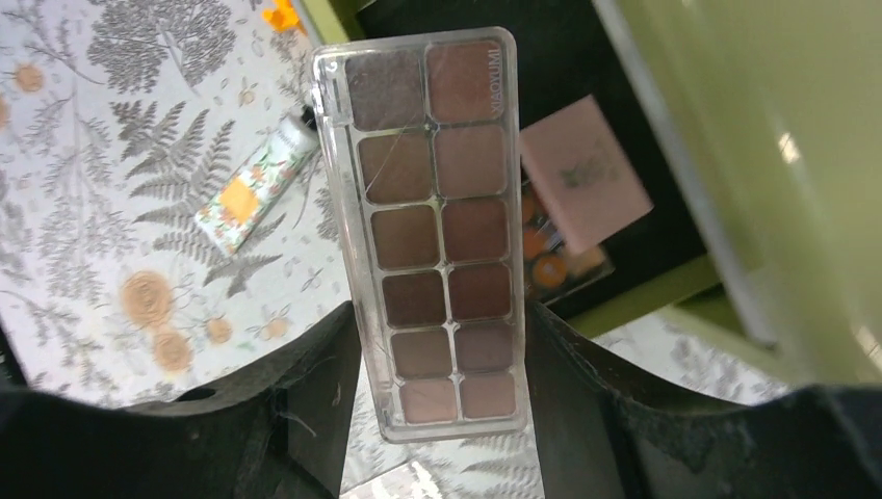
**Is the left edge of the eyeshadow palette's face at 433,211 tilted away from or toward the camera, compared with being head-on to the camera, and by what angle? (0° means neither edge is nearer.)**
Away from the camera by 1 deg.

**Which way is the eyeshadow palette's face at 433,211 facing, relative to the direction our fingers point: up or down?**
Up.

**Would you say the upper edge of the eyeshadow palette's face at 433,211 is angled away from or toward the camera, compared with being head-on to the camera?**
Toward the camera.

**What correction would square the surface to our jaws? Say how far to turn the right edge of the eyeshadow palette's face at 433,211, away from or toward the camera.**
Turn it toward the camera by 1 deg.

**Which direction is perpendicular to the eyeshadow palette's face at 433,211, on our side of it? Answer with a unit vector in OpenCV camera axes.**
(0.00, 0.38, -0.93)

